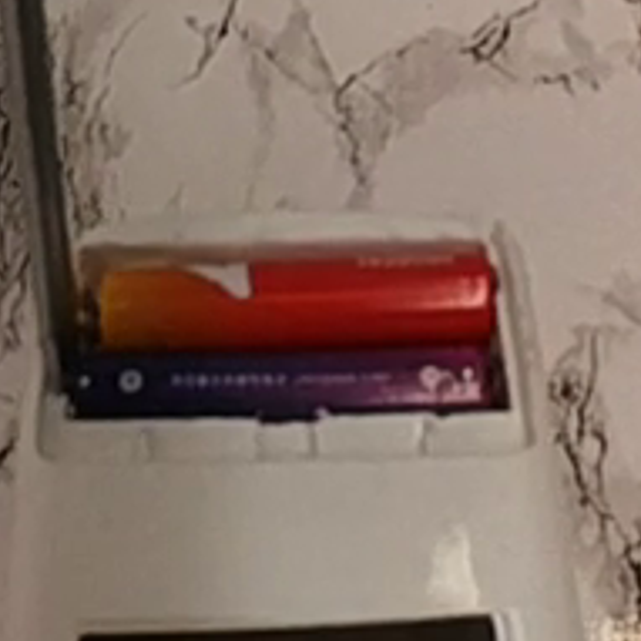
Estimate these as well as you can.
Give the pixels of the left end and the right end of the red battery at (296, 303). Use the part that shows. (97, 313) and (495, 293)
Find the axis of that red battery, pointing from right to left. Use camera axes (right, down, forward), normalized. [-1.00, 0.05, -0.07]
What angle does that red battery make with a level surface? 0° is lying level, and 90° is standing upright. 17 degrees
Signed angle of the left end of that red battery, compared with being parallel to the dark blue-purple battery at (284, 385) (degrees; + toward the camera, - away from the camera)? -1
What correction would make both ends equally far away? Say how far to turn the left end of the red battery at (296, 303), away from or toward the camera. turn it 3 degrees away from the camera
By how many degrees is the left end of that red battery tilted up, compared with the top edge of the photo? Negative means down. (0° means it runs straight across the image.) -3
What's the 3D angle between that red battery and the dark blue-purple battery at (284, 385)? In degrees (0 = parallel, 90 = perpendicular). 2 degrees
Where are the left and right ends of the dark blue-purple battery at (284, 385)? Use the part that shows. (68, 392) and (501, 376)
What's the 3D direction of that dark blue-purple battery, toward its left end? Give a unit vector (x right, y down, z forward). [-0.99, 0.03, -0.10]
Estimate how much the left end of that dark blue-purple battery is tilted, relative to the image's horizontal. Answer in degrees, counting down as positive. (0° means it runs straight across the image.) 2
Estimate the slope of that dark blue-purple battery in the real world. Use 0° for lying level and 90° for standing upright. 19 degrees
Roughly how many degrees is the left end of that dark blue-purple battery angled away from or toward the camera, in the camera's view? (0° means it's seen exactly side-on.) 4 degrees toward the camera
